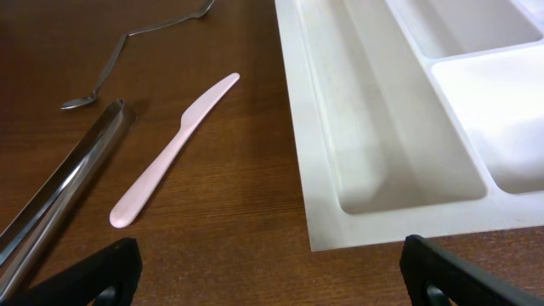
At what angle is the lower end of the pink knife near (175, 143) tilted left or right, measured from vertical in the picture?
36° left

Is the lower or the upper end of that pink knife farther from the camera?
upper

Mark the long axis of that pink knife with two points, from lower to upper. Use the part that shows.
(114, 226) and (231, 68)

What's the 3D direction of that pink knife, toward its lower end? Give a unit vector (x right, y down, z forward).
(-0.44, 0.80, -0.42)

